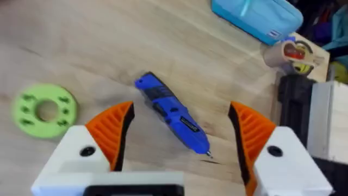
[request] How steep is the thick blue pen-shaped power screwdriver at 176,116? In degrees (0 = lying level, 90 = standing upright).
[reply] 2°
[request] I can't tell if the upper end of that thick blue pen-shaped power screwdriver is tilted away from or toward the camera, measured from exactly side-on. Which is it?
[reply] toward the camera
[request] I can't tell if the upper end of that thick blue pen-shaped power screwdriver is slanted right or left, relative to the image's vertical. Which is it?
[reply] left
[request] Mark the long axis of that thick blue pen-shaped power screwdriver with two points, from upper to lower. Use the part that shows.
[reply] 142,75 and 210,158
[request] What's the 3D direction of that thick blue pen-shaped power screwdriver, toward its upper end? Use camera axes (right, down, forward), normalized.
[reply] (-0.62, -0.77, -0.17)
